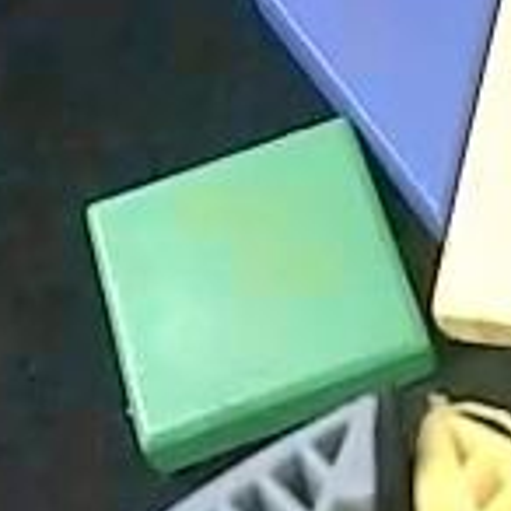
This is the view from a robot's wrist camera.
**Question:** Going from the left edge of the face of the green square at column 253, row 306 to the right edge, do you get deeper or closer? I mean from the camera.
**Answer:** closer

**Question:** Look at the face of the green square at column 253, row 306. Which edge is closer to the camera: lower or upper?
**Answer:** the lower edge

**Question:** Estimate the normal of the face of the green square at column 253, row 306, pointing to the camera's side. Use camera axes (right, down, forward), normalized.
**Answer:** x=-0.30, y=-0.44, z=-0.85

